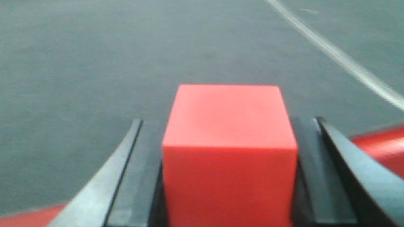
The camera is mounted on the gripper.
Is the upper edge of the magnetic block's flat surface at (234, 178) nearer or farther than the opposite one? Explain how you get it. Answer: Normal (right, down, forward): x=-0.06, y=0.48, z=-0.88
Result: nearer
